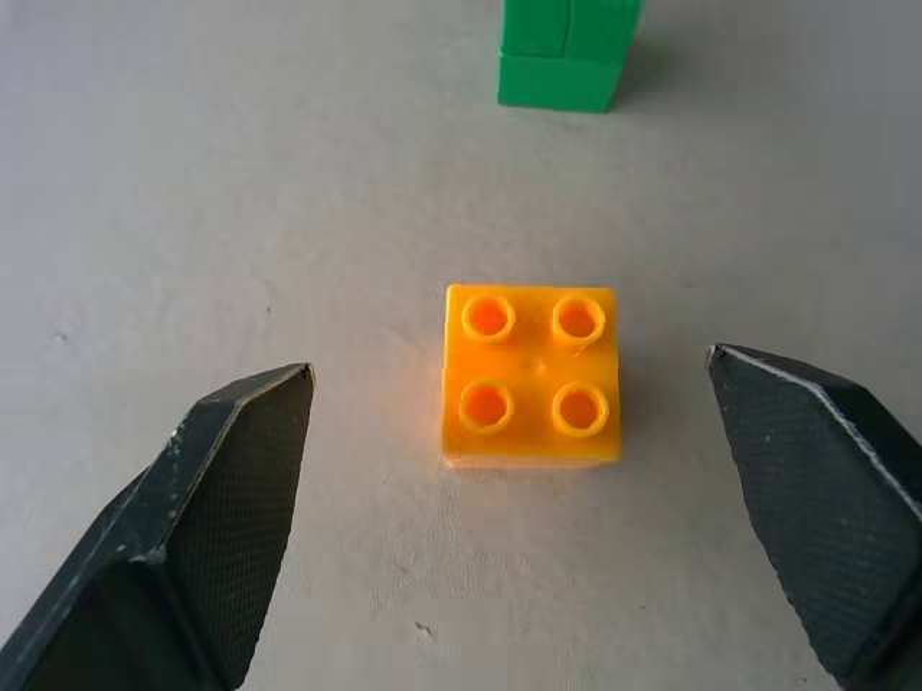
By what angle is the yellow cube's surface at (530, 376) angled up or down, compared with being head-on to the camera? up by 14°
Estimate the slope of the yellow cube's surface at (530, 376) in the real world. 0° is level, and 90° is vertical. 3°
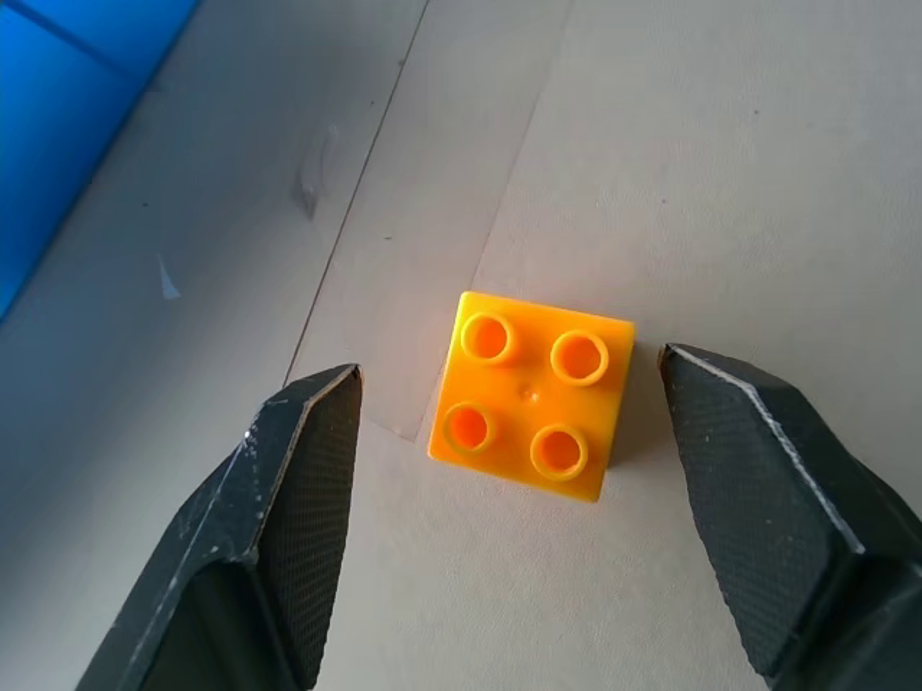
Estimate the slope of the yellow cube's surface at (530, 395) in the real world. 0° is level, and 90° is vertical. 4°
